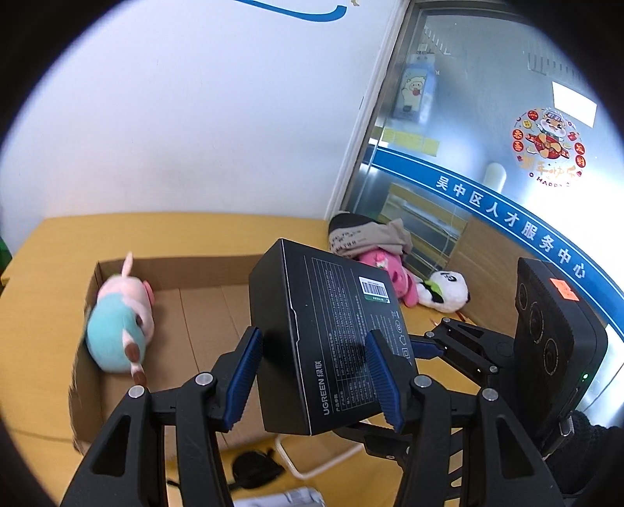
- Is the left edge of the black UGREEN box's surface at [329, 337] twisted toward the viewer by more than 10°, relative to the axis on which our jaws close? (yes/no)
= Yes
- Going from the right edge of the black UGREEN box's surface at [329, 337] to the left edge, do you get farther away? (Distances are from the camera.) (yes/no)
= No
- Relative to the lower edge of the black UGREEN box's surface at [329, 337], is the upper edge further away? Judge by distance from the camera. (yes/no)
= Yes
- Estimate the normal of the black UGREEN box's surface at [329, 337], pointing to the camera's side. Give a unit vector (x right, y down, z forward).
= [0.57, -0.46, -0.68]
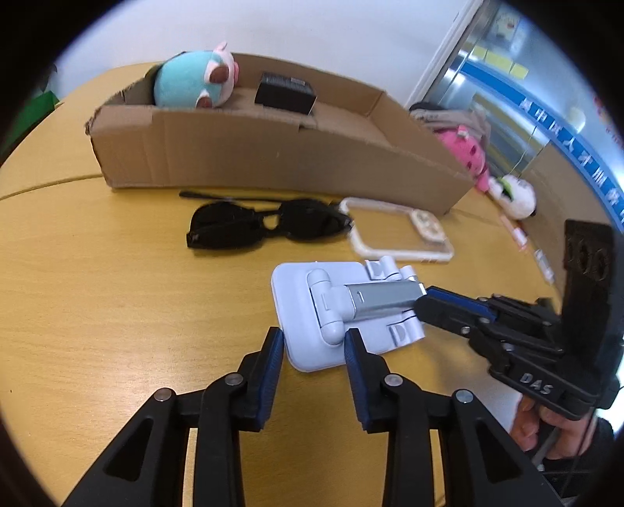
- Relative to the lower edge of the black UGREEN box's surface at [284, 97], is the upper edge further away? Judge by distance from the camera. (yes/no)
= No
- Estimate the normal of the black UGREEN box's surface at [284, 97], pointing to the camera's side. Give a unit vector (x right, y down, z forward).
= [0.15, 0.77, -0.61]
